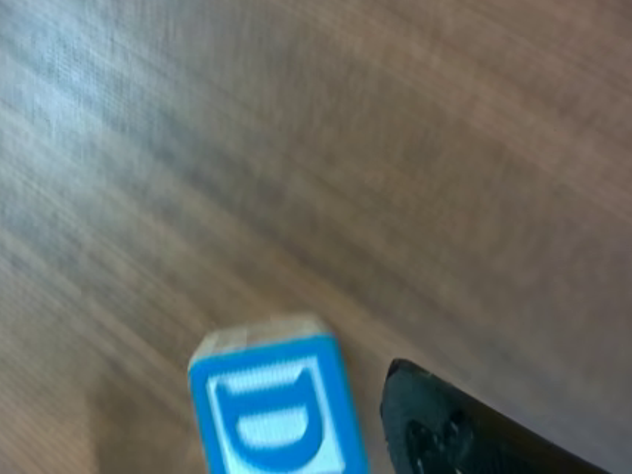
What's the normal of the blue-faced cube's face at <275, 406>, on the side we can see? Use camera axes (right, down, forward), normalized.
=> [0.06, -0.08, -1.00]
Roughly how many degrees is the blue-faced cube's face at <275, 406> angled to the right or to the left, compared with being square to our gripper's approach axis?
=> 15° left
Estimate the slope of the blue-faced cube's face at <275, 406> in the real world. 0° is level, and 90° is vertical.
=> 3°
